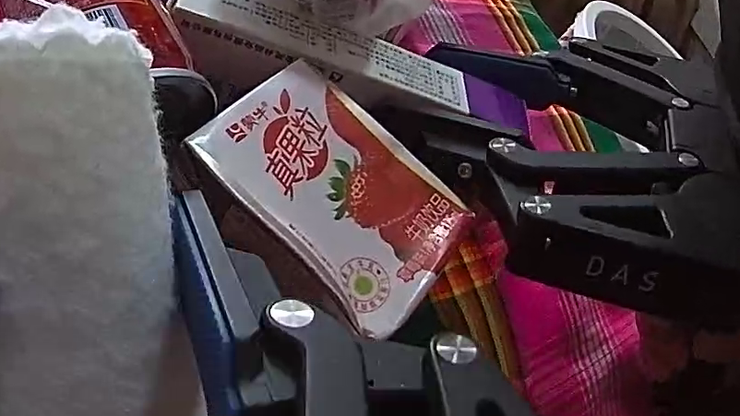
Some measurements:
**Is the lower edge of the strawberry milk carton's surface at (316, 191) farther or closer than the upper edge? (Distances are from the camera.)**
closer

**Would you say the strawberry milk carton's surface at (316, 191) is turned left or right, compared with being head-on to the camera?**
right

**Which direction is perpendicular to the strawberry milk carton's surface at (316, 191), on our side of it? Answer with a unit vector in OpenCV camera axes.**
[0.47, -0.41, -0.79]

